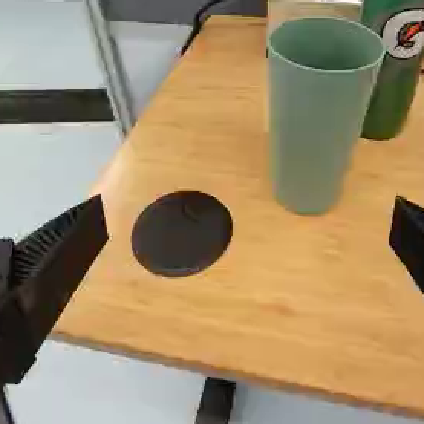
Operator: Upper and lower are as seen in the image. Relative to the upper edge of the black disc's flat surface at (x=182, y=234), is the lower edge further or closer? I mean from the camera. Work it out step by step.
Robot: Normal (right, down, forward): x=-0.10, y=-0.60, z=-0.79
Result: Closer.
